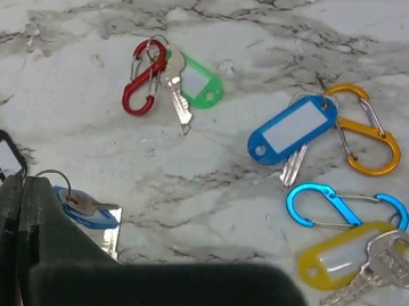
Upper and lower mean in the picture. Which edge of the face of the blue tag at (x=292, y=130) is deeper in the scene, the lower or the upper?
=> The upper edge
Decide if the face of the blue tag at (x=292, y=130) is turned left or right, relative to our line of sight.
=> Left
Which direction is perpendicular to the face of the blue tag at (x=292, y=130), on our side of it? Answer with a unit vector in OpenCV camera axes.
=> (-0.32, -0.25, -0.92)
